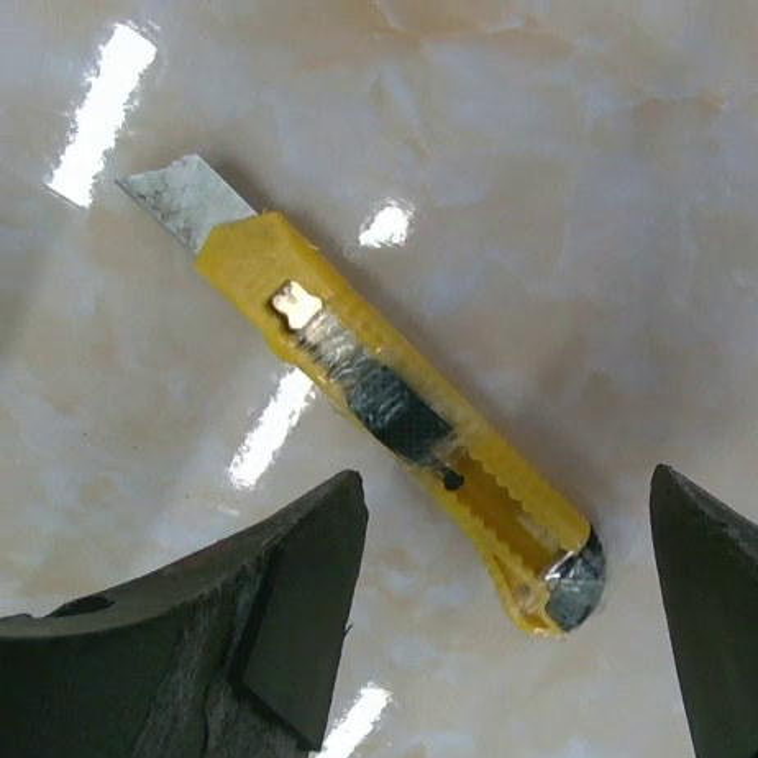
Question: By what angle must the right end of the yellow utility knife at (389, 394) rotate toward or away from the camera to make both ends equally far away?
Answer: Turn it toward the camera by 5 deg.

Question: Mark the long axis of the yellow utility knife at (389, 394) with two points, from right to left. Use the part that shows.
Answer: (600, 602) and (148, 156)

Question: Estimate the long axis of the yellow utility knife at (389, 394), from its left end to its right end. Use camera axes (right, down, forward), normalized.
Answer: [0.70, 0.71, 0.05]

